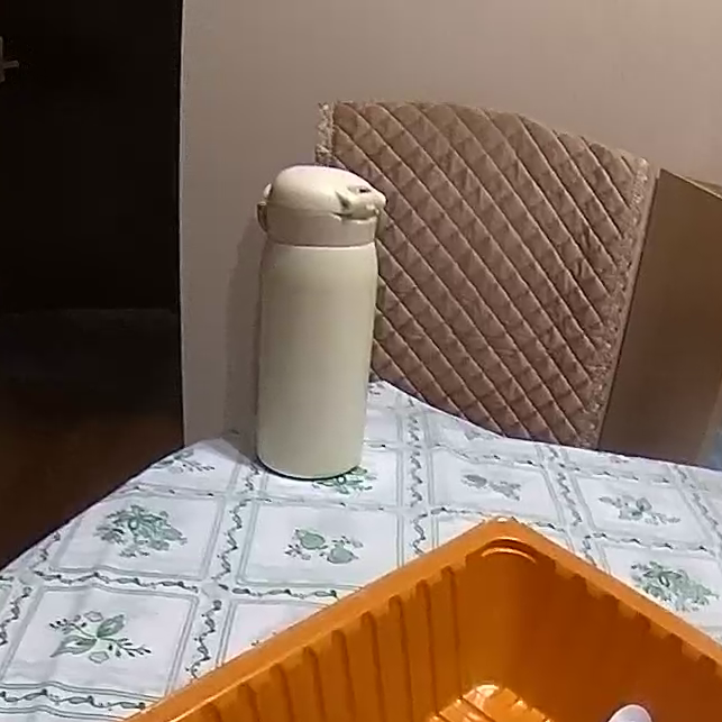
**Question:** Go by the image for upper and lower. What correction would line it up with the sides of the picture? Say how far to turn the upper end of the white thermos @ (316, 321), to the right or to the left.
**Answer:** turn it left by 3°

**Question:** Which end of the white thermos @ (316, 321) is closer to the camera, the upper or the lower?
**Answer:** upper

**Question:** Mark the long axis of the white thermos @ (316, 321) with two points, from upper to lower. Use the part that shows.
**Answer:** (326, 164) and (307, 480)

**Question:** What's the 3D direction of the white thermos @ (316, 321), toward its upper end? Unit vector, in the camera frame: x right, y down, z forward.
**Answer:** [0.08, -0.93, -0.35]

